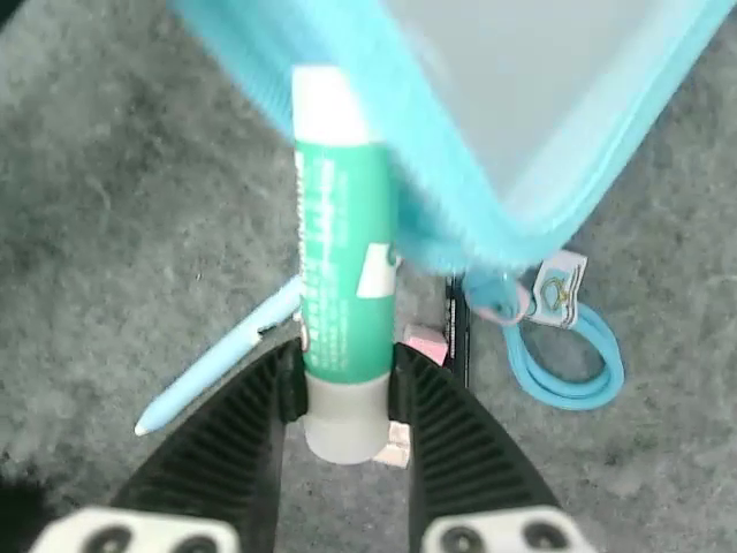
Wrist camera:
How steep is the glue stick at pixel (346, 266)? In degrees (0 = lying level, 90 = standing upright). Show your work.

Ends: upper (337, 65); lower (354, 463)
Axis, lower to upper (right, down, forward): x=-0.02, y=-0.90, z=-0.44
Up: x=0.03, y=0.29, z=-0.96
Result: 9°

